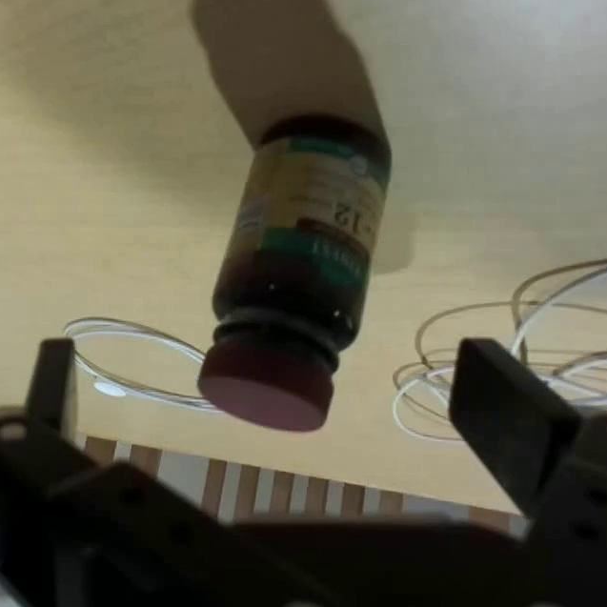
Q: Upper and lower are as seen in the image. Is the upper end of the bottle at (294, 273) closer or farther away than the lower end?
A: farther away
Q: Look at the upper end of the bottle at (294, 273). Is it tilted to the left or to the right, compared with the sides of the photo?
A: to the right
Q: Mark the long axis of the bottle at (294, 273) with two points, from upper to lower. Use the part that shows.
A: (334, 116) and (256, 423)
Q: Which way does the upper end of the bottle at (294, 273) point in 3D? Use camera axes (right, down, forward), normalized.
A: [0.22, -0.91, 0.34]
